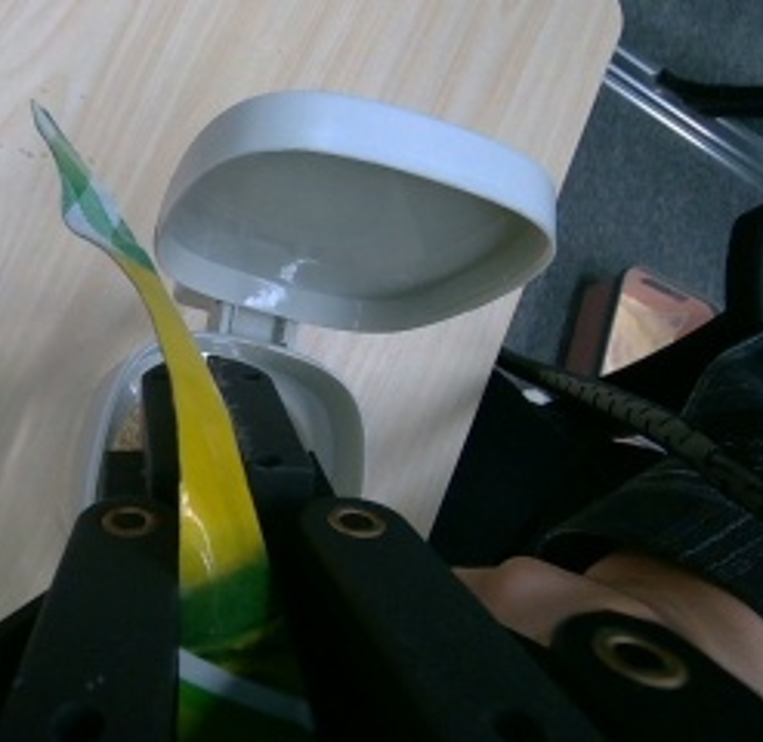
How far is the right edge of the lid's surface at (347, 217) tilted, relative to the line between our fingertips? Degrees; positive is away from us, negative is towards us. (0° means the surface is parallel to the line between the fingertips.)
-12

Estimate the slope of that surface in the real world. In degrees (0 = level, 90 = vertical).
89°.

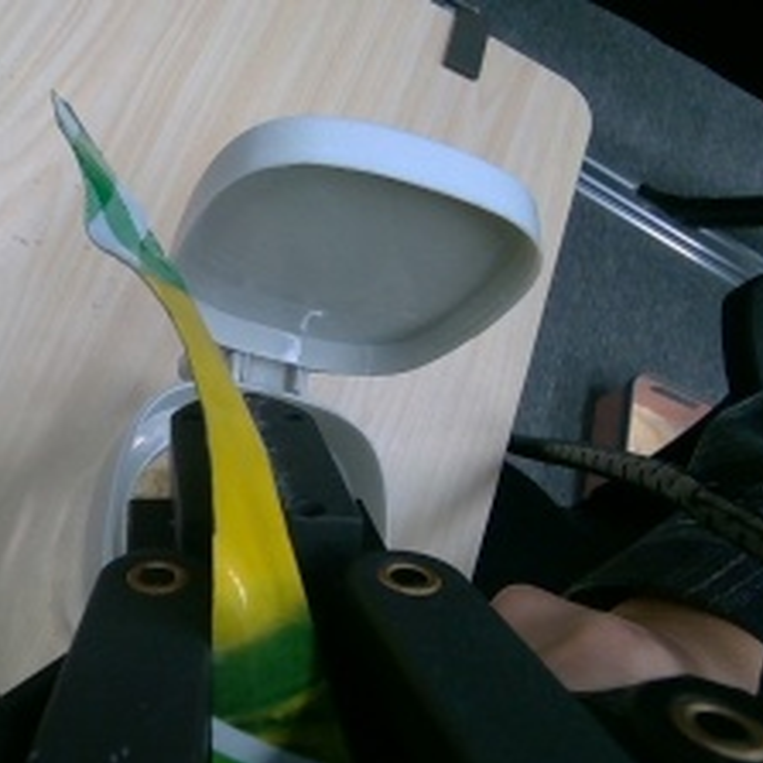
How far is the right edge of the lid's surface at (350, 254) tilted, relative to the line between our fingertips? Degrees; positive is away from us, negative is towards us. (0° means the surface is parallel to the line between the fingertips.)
-9

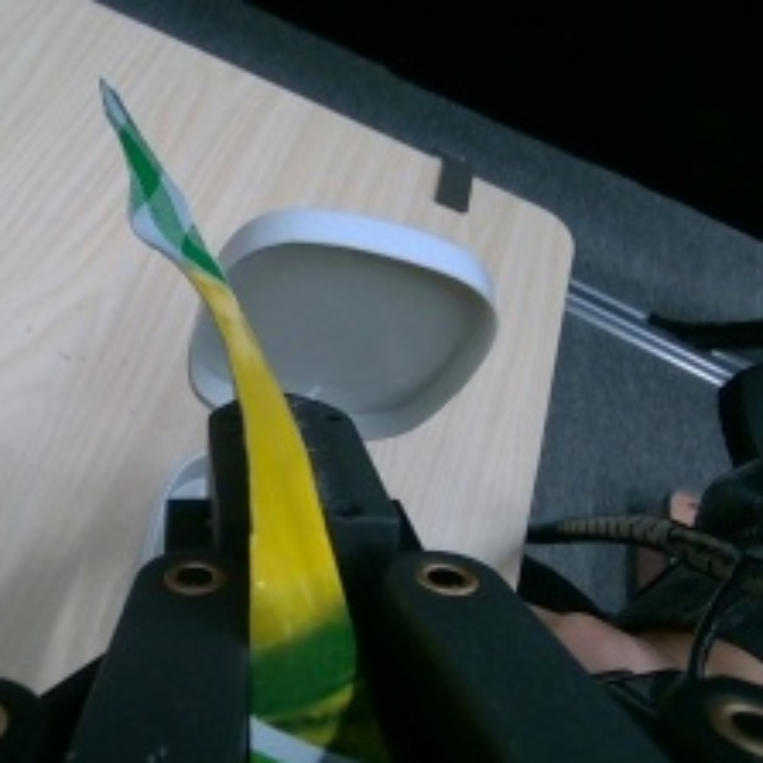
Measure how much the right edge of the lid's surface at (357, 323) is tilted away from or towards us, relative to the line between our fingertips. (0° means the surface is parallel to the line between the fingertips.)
7° towards.

